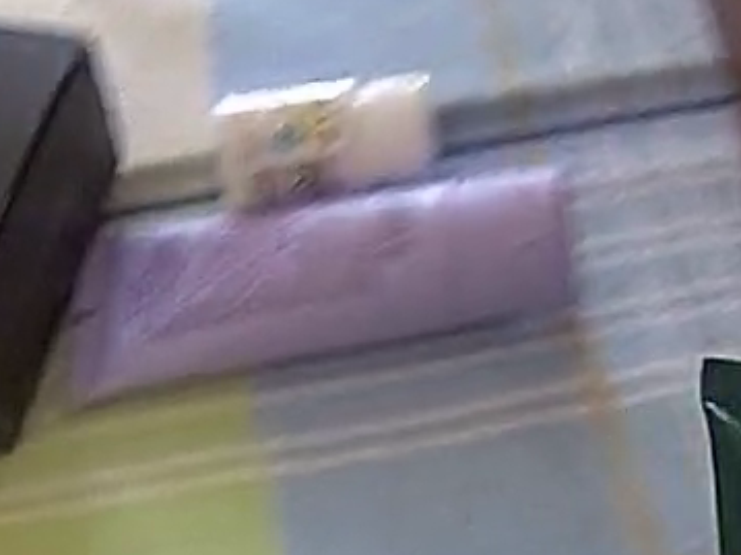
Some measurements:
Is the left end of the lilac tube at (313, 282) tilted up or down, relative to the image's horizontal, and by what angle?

9 degrees down

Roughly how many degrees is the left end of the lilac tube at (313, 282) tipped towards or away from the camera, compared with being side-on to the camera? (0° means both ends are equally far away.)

19 degrees away from the camera

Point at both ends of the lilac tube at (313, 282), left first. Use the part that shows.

(55, 326) and (573, 241)

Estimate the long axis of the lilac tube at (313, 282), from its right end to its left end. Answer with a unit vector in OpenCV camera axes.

x=-0.95, y=0.15, z=0.28

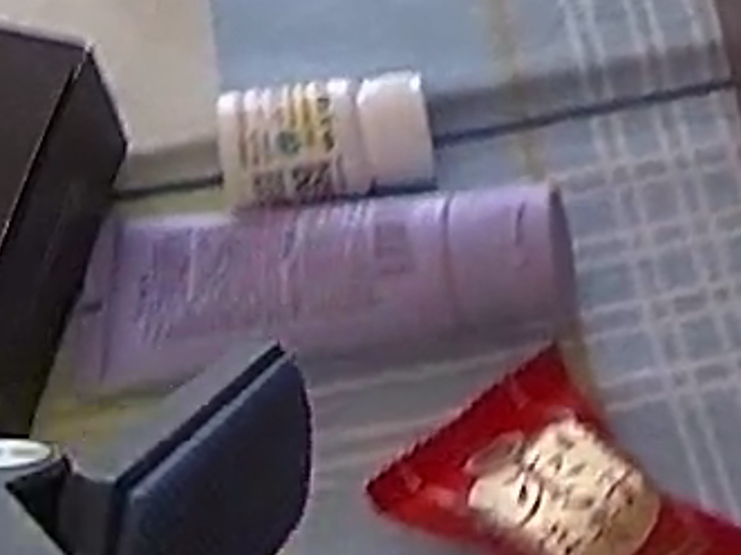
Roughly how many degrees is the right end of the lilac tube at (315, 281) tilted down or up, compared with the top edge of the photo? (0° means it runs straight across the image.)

5 degrees up

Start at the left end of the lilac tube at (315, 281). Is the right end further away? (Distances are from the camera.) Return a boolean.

false

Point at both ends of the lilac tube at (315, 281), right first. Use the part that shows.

(570, 256) and (60, 301)

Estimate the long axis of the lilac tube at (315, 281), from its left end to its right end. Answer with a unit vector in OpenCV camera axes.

x=0.94, y=-0.09, z=-0.33

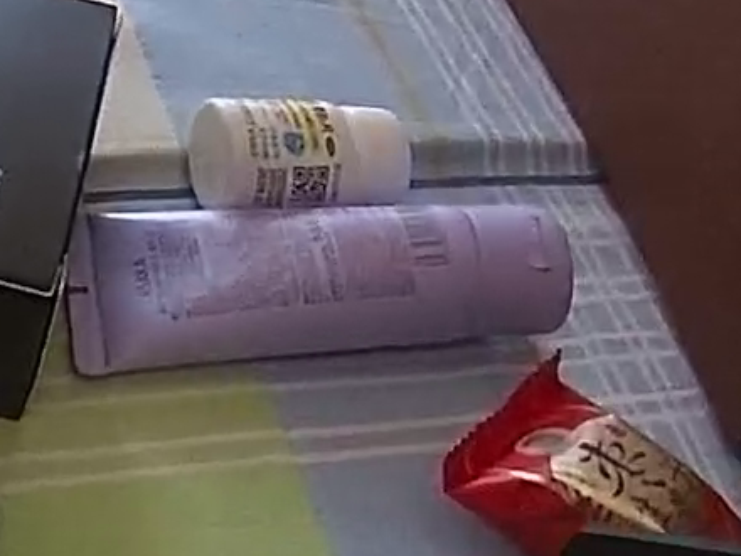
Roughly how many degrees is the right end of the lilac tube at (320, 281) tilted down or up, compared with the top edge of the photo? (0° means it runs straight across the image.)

2 degrees up

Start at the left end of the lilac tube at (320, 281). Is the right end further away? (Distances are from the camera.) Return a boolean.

true

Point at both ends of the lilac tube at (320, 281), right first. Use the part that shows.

(572, 274) and (66, 294)

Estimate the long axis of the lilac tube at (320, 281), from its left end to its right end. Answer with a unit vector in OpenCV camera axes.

x=0.98, y=-0.05, z=0.19

